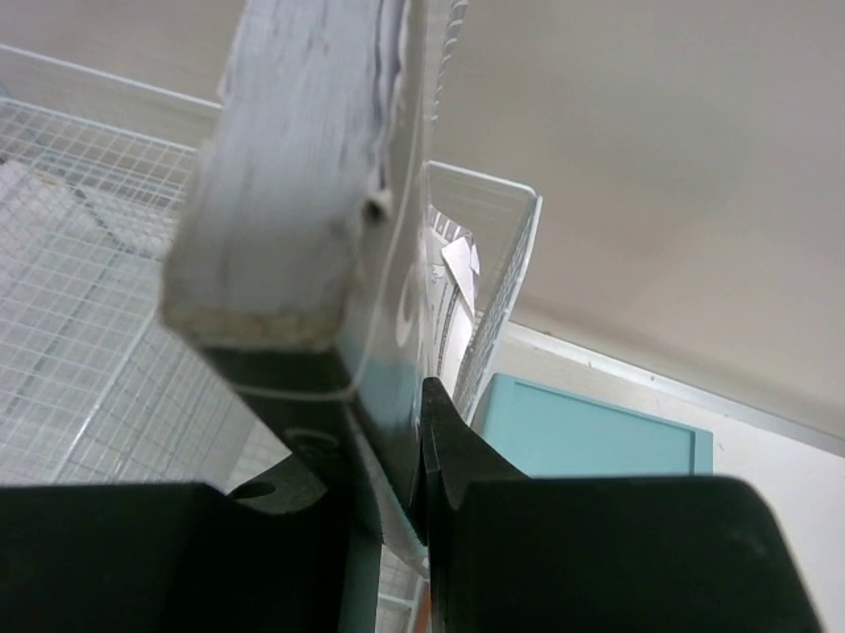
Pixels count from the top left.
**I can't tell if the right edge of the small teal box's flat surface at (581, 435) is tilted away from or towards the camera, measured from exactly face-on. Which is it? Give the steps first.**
Normal (right, down, forward): [0.11, -0.45, -0.88]
Result: away

